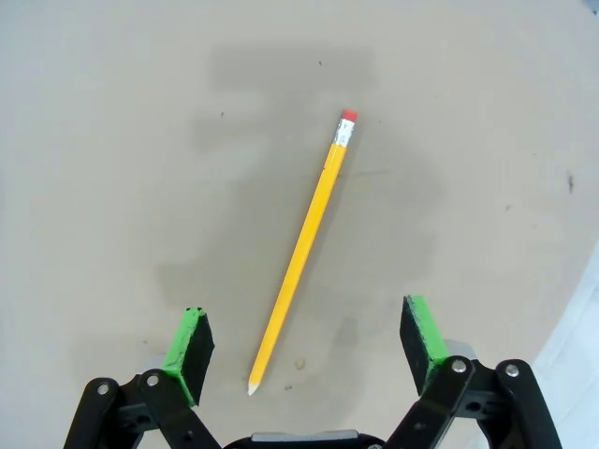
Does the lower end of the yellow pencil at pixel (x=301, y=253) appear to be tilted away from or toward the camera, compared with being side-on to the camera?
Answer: away
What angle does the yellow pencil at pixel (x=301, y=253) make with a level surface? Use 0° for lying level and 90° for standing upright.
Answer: 0 deg
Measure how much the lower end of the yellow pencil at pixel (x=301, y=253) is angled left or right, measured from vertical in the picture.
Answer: 20 deg left
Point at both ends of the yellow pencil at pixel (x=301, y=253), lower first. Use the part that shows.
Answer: (x=249, y=395) and (x=351, y=110)
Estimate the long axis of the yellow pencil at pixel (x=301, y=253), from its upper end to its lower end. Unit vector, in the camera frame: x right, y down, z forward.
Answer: [-0.31, 0.91, 0.28]
